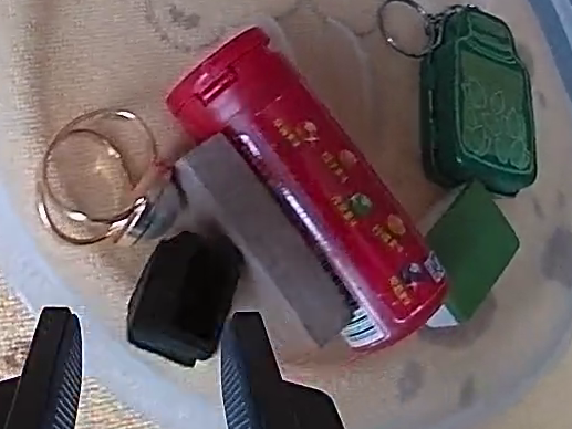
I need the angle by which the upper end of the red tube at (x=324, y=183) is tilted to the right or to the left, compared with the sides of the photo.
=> To the left by 39 degrees
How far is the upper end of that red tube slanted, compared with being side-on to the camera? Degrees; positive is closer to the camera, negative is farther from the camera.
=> 5
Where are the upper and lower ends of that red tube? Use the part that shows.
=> (x=213, y=51) and (x=430, y=318)
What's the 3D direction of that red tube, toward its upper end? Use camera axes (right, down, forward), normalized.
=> [-0.63, -0.77, -0.08]
